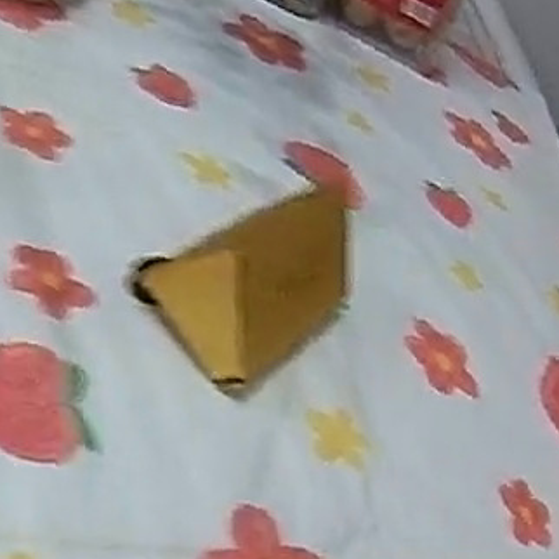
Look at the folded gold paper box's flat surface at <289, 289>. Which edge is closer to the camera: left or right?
left
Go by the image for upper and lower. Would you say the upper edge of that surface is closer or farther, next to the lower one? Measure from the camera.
closer
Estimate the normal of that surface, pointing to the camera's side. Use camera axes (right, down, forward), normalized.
[0.88, 0.16, -0.44]
